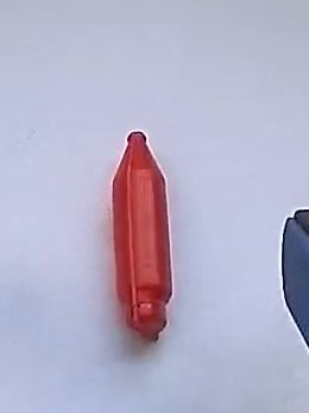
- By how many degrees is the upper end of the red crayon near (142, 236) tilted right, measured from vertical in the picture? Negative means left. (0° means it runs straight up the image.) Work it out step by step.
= Ends: upper (135, 132); lower (148, 340)
Result: -4
